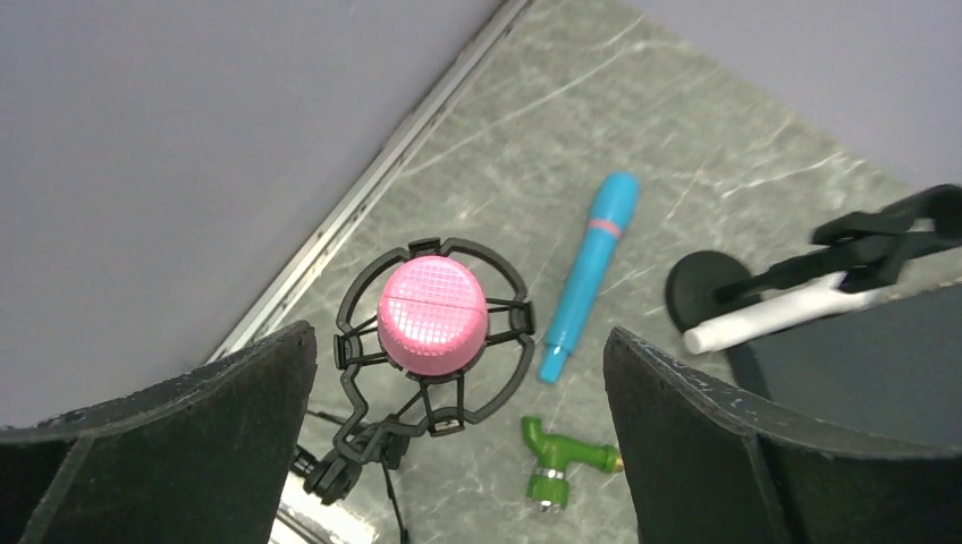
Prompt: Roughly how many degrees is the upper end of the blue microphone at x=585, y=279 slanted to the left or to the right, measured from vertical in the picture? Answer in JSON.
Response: {"direction": "right", "degrees": 21}

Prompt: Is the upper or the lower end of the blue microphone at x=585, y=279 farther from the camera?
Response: upper

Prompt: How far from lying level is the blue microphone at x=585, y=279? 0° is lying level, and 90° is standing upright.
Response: 3 degrees

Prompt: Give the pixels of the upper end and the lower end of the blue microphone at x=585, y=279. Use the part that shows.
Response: x=626, y=172 and x=546, y=382

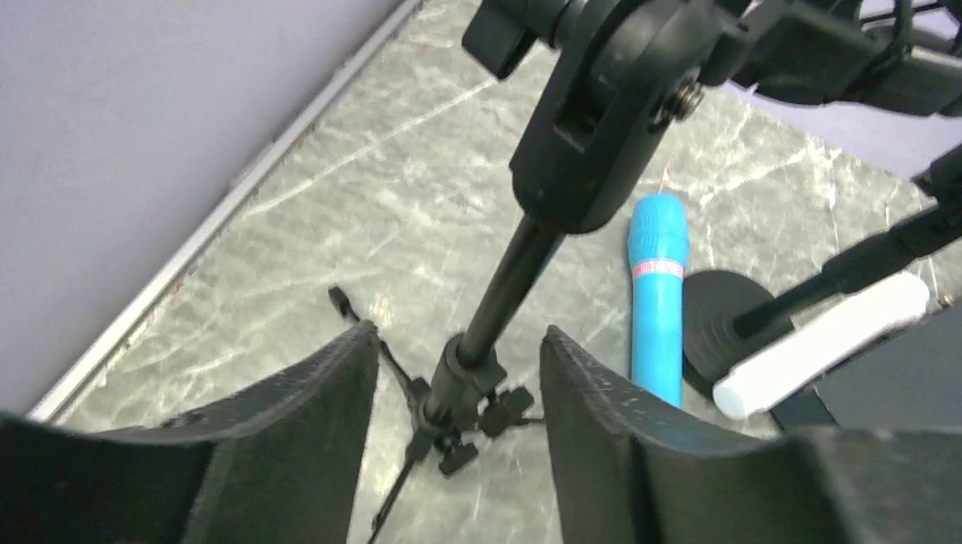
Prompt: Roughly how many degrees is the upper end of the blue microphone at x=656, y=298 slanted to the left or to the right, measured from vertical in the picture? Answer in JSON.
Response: {"direction": "right", "degrees": 1}

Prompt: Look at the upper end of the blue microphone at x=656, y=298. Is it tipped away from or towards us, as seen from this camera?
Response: away

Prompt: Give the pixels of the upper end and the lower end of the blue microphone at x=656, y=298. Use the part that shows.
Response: x=657, y=193 and x=655, y=405

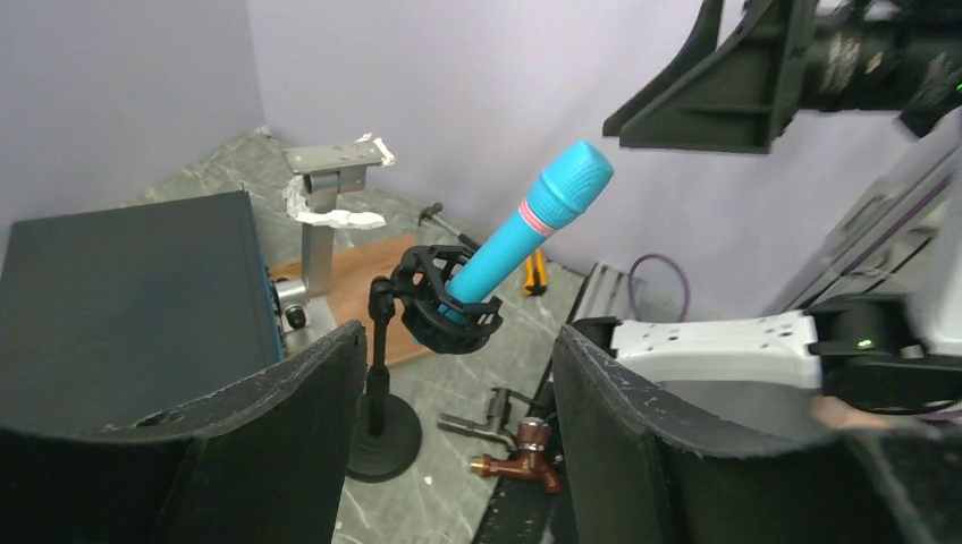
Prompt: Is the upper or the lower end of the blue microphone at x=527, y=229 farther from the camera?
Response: lower

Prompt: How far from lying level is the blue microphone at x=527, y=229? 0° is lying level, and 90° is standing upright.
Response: 60 degrees

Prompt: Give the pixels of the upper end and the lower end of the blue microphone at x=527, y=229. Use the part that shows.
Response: x=601, y=154 and x=456, y=300

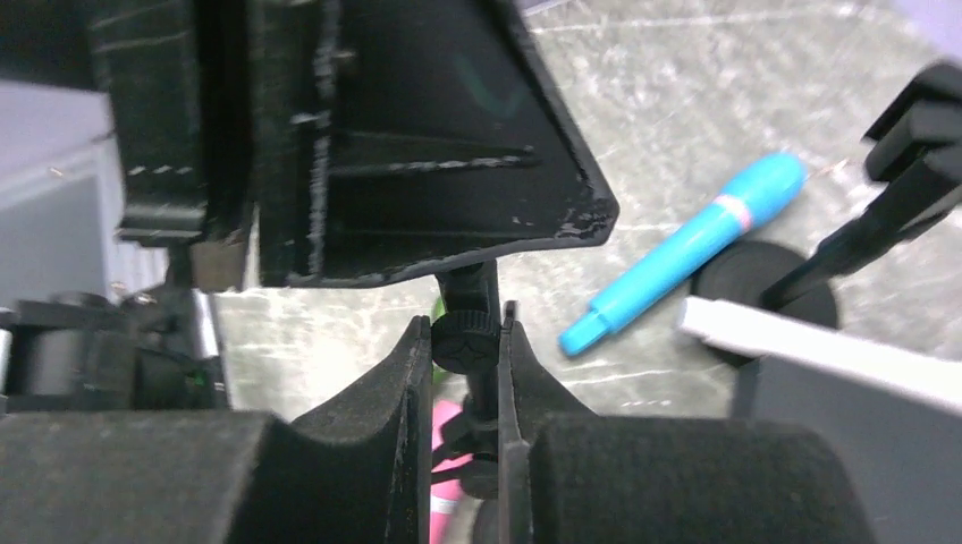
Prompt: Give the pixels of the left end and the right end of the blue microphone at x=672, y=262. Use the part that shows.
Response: x=562, y=348 and x=800, y=162

